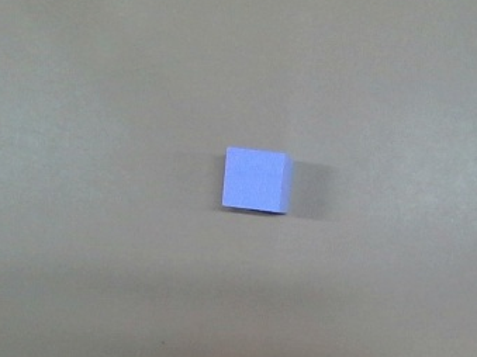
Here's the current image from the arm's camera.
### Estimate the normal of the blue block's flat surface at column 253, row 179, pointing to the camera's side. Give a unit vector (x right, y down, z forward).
x=-0.24, y=-0.04, z=-0.97

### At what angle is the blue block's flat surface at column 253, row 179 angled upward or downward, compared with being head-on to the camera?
Up by 2 degrees.

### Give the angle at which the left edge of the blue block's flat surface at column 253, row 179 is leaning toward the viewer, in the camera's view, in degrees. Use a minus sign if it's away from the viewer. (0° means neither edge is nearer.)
-12

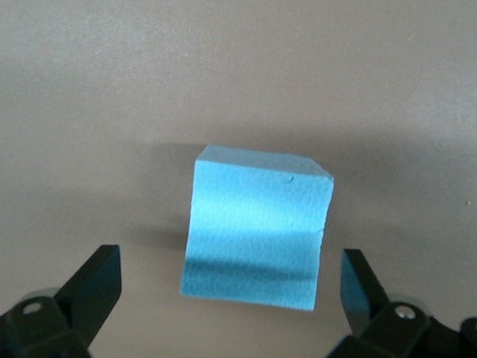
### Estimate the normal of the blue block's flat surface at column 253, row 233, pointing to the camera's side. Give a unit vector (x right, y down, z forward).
x=-0.02, y=0.17, z=-0.98

